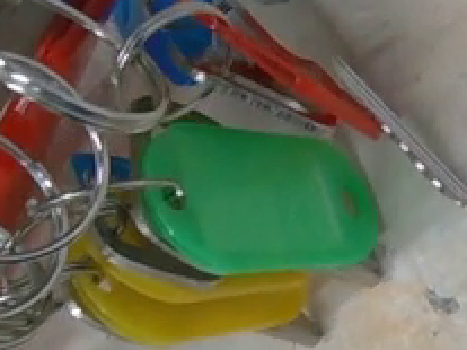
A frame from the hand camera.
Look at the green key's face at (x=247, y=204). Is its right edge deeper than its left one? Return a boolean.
true

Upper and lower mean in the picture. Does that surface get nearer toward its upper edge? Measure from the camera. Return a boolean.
false

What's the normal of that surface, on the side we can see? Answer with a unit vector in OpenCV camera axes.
(0.54, -0.40, -0.74)

